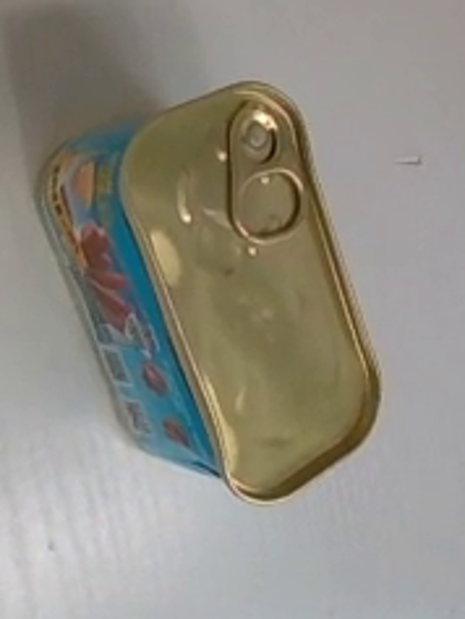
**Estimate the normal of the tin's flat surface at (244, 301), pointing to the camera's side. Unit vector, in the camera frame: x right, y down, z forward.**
[0.56, 0.04, -0.83]

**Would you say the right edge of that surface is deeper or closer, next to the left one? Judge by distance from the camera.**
deeper

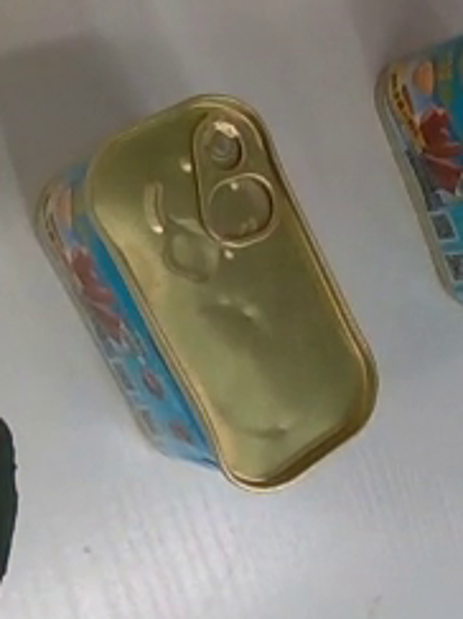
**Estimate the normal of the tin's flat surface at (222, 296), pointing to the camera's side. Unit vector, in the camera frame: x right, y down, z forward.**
[0.45, -0.03, -0.89]

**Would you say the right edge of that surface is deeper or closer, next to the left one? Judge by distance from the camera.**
deeper

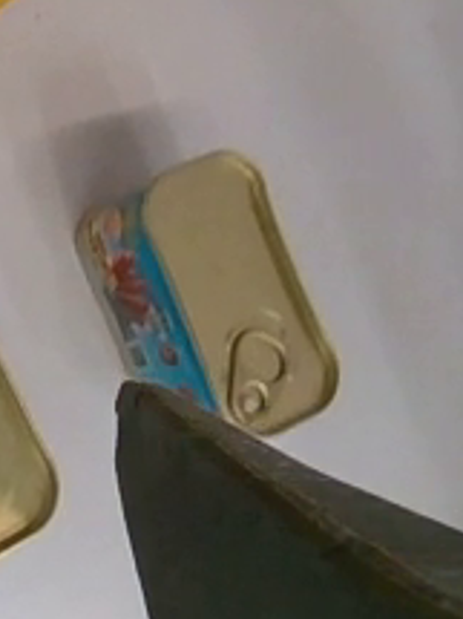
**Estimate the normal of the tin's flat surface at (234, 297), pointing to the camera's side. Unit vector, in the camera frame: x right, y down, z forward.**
[0.61, -0.14, -0.78]

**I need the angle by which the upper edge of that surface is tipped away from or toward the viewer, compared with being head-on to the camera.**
away from the viewer by 11 degrees

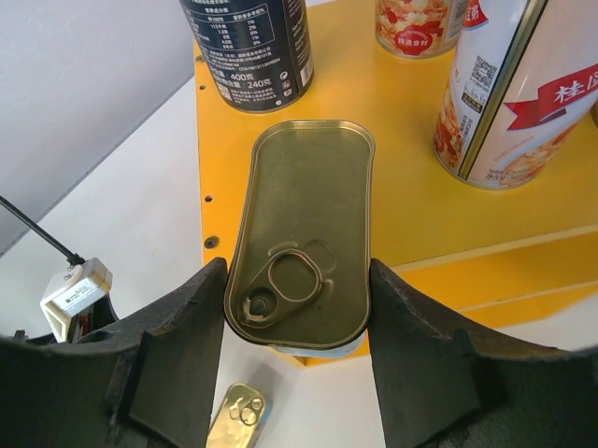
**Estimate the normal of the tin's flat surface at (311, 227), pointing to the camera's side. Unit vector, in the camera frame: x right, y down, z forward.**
[-0.10, -0.44, -0.89]

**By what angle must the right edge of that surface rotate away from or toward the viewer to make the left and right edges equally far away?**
turn it away from the viewer by 4 degrees

